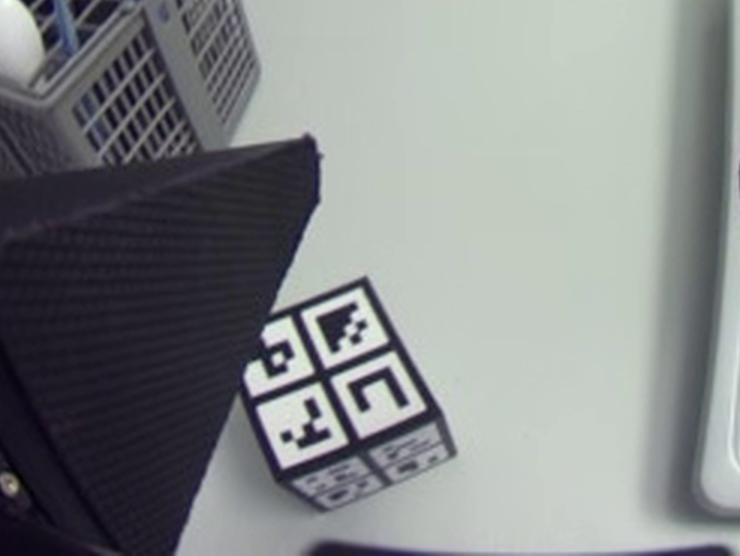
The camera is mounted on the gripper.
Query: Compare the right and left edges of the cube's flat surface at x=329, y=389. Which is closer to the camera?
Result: Right
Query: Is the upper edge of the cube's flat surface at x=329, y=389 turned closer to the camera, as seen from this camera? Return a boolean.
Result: False
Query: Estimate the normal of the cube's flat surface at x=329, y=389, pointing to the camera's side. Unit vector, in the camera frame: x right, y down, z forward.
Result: [-0.16, -0.47, -0.87]
